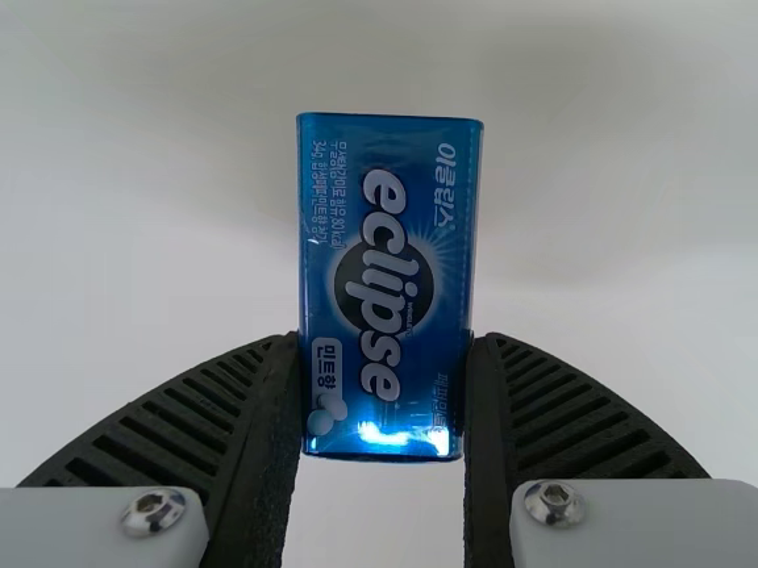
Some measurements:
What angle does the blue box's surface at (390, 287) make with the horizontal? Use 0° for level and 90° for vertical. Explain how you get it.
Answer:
Normal (right, down, forward): x=-0.08, y=0.15, z=-0.99
Up: x=-0.09, y=0.12, z=-0.99
Result: 2°
